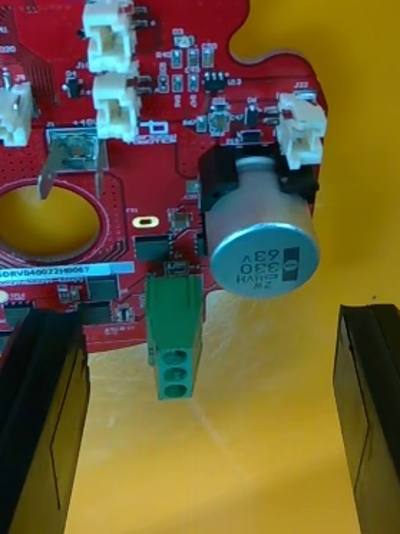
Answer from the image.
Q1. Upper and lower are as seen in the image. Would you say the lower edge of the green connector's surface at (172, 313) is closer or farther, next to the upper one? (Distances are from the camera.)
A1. Closer.

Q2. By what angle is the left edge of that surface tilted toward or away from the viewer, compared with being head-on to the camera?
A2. Away from the viewer by 2°.

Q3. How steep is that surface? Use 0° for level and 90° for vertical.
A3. 75°.

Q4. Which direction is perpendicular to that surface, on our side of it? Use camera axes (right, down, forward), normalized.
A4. (0.00, -0.54, -0.84)

